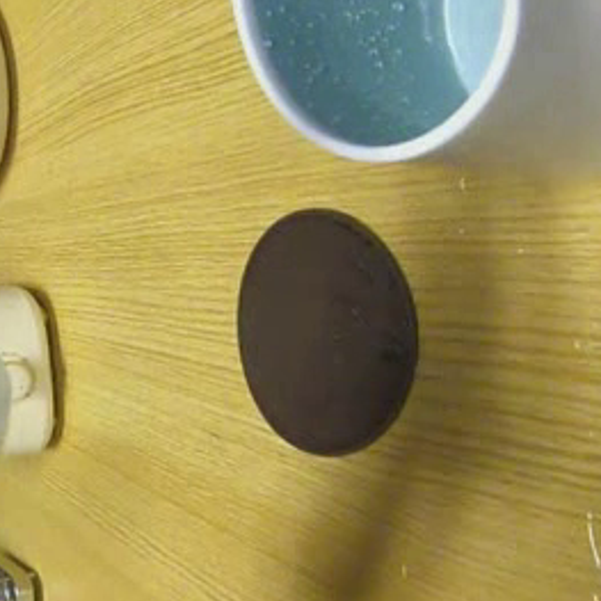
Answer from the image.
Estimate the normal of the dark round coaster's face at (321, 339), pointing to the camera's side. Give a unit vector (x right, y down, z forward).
[-0.71, 0.08, -0.70]

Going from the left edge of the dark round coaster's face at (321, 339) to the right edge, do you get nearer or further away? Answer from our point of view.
nearer

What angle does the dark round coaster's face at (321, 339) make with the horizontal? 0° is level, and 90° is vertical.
1°

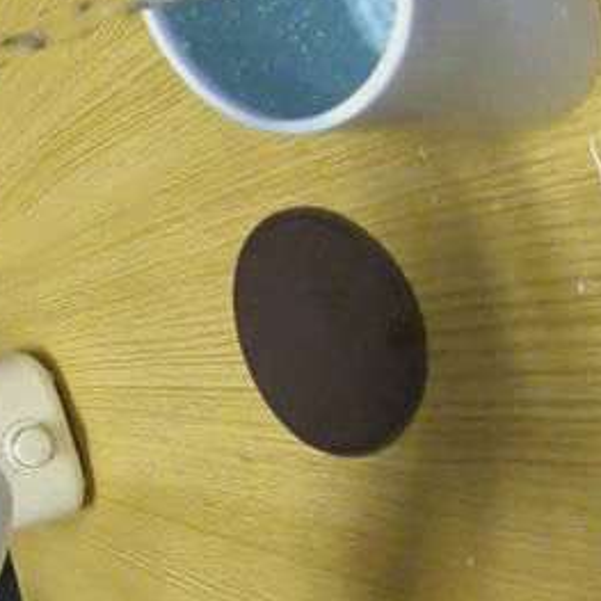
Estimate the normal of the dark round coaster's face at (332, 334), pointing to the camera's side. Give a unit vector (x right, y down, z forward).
[-0.69, 0.22, -0.69]

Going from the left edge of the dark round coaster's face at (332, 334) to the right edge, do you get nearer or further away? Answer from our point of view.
nearer

